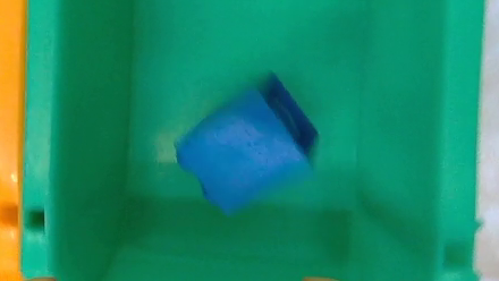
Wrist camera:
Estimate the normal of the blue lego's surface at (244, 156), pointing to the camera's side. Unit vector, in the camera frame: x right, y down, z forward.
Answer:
(-0.06, 0.25, -0.97)
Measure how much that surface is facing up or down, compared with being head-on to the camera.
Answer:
17° down
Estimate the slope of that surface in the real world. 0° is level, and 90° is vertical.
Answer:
11°
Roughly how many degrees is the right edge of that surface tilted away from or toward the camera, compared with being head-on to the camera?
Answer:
4° toward
